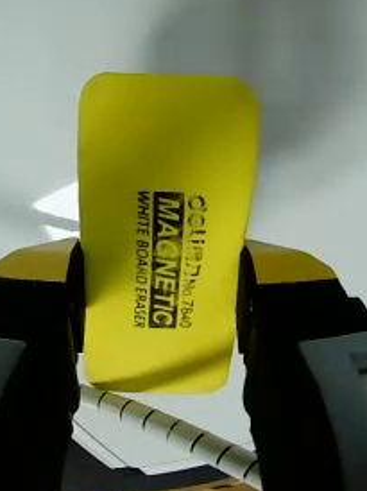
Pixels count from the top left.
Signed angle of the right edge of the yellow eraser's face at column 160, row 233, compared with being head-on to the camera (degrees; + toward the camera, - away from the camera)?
0
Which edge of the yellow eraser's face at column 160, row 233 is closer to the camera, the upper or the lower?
The upper edge
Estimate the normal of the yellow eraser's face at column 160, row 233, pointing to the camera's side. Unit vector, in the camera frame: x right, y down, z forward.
(0.06, 0.38, -0.92)
